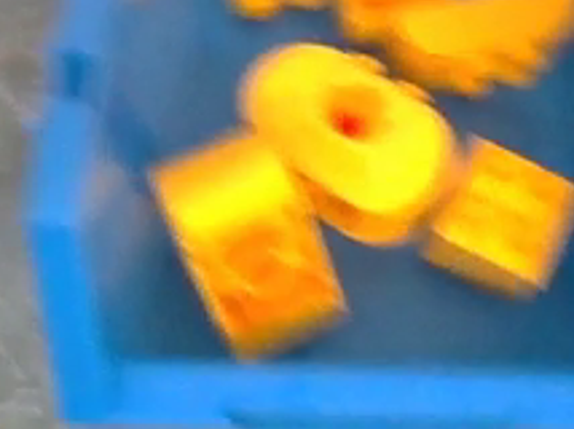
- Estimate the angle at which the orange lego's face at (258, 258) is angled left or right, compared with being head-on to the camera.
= 16° right
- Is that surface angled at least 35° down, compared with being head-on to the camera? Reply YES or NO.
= NO
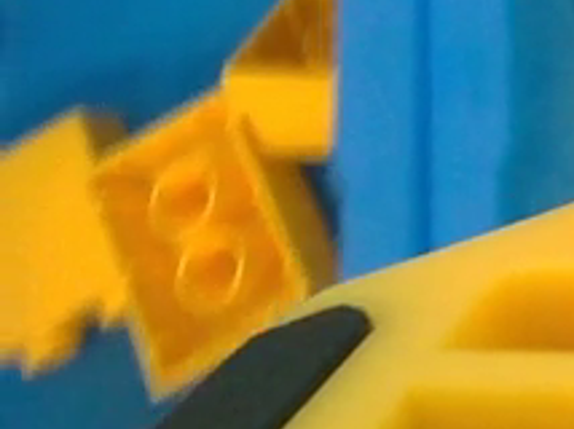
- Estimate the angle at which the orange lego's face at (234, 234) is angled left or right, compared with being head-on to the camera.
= 37° left
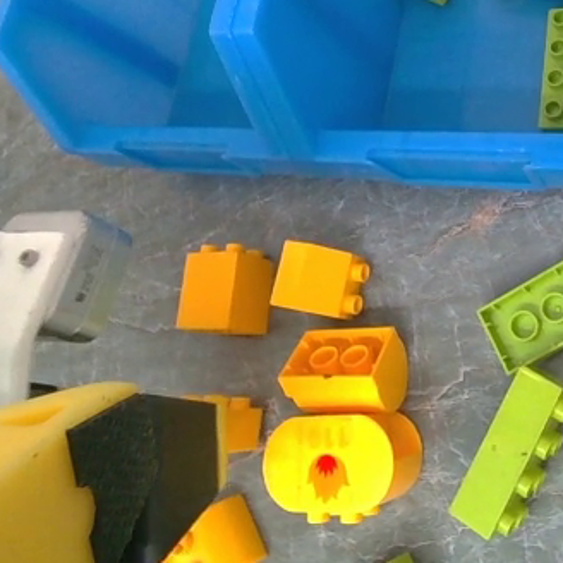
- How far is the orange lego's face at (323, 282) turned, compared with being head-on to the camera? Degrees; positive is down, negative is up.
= 1
